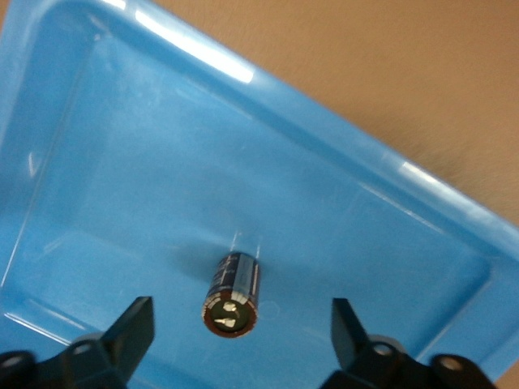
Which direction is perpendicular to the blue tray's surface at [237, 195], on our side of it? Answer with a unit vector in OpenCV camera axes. (-0.04, 0.28, -0.96)
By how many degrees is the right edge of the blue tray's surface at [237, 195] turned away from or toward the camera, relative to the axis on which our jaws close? 2° toward
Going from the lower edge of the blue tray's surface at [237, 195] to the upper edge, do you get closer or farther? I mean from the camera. closer
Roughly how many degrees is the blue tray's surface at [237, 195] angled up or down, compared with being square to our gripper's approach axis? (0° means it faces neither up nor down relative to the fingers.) 12° down
